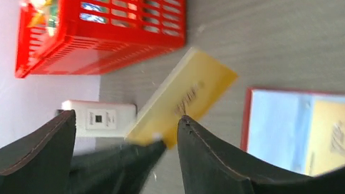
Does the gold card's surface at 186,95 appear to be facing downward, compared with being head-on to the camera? yes
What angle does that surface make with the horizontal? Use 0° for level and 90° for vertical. 84°
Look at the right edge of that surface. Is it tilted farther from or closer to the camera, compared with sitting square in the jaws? farther
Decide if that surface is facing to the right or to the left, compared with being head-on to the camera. right
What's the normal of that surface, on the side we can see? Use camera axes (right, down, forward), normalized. [0.39, 0.55, -0.74]
